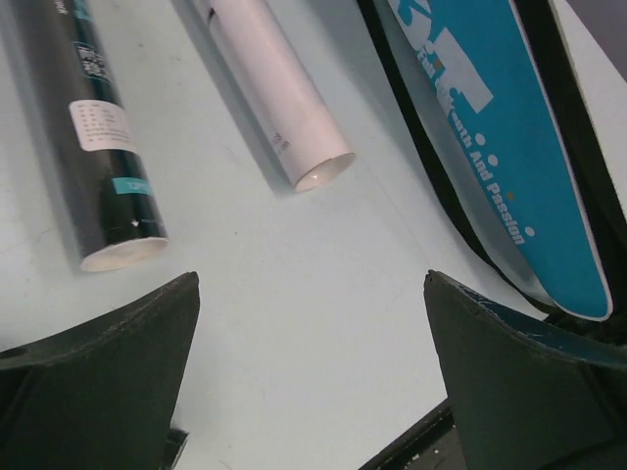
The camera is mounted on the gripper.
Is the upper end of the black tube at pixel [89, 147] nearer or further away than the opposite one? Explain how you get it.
Ends: upper [41, 0]; lower [126, 265]
Axis, lower to upper (right, down, forward): x=-0.38, y=-0.91, z=0.17
Result: further away
